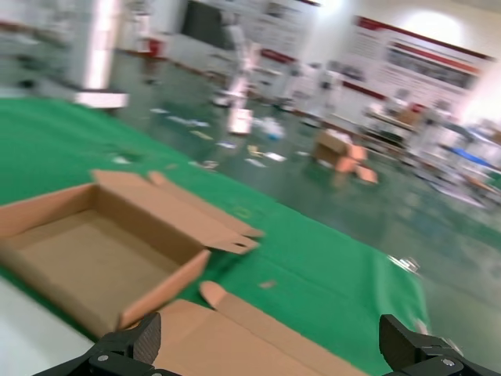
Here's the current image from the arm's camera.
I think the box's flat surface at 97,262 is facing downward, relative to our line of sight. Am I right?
No.

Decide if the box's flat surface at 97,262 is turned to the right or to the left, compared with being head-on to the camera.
Right.

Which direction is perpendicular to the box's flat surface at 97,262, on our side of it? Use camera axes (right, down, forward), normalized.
[0.34, -0.87, -0.36]

